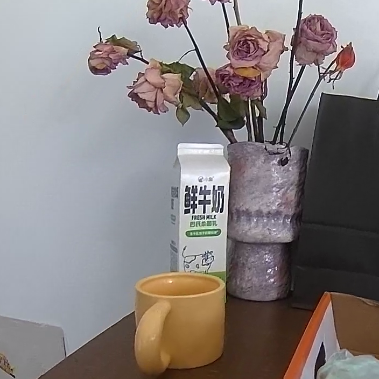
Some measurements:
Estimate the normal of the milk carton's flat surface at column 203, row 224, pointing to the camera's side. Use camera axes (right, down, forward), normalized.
[0.22, 0.02, -0.97]
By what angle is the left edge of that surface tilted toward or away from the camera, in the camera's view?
15 deg toward the camera.
